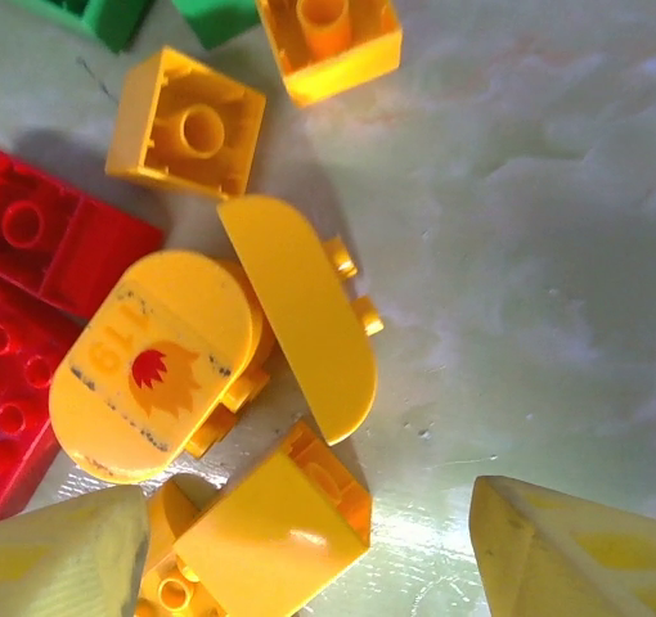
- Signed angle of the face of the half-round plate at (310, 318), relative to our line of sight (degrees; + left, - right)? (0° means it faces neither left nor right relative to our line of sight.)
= 7
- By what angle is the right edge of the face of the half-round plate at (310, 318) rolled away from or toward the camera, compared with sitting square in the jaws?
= Toward the camera by 8 deg.
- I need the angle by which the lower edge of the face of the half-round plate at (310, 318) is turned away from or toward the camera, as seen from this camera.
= Away from the camera by 1 deg.
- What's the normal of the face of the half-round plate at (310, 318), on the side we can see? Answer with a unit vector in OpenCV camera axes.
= x=-0.09, y=0.00, z=-1.00
